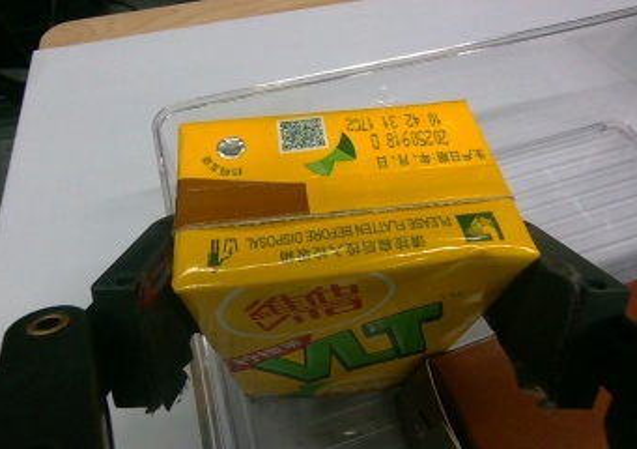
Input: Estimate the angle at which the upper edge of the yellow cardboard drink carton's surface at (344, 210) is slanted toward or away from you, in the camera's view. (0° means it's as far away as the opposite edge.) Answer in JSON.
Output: {"direction": "away", "degrees": 30}
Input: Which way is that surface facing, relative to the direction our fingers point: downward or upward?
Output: up
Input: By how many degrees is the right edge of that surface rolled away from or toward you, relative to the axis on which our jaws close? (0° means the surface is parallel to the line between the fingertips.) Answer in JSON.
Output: {"direction": "toward", "degrees": 2}
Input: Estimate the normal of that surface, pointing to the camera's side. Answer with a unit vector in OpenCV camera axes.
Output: x=0.00, y=-0.46, z=-0.89
